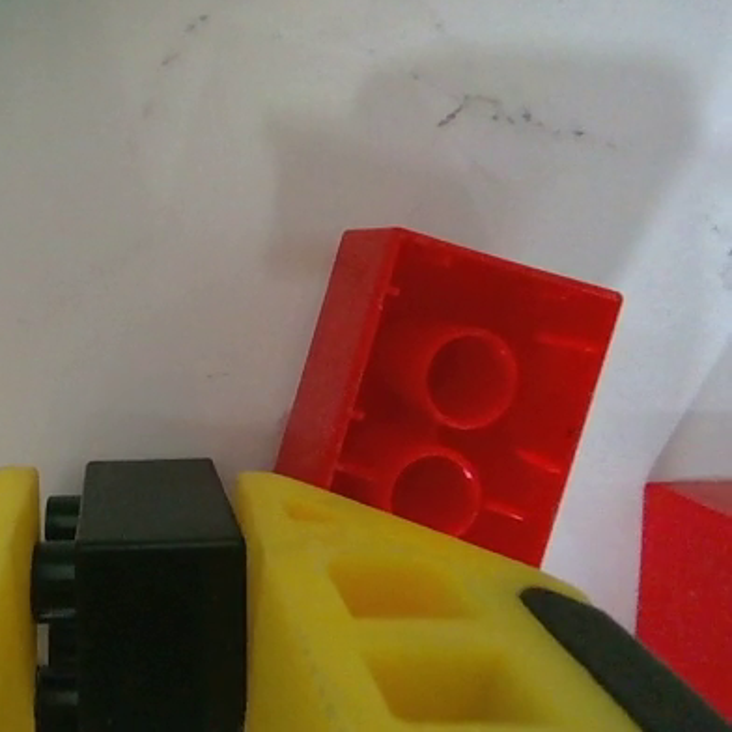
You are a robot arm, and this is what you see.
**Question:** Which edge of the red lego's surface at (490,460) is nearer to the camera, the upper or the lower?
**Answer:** Upper

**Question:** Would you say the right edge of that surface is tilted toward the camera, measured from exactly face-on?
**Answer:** Nope

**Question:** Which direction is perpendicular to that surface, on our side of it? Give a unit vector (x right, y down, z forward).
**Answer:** x=0.36, y=0.20, z=-0.91

